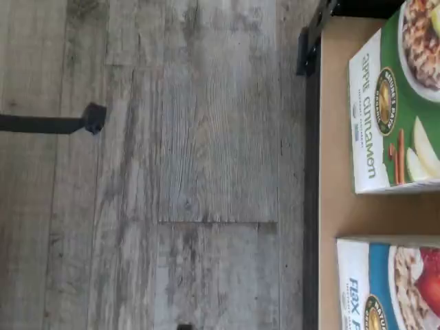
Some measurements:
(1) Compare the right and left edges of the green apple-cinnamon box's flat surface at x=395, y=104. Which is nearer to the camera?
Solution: Right.
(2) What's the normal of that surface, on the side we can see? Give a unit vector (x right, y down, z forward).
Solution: x=-1.00, y=0.01, z=-0.04
